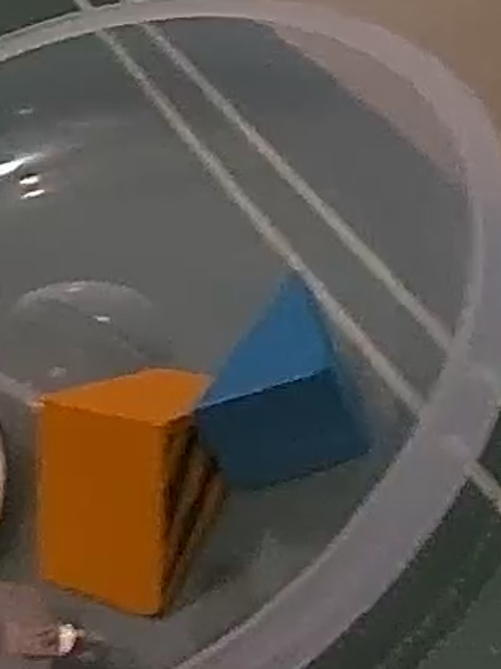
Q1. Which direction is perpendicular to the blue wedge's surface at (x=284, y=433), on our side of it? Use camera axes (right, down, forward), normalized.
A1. (0.19, 0.69, -0.70)

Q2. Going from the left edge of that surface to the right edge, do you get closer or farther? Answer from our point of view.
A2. Farther

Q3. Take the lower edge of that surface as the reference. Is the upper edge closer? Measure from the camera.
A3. Yes

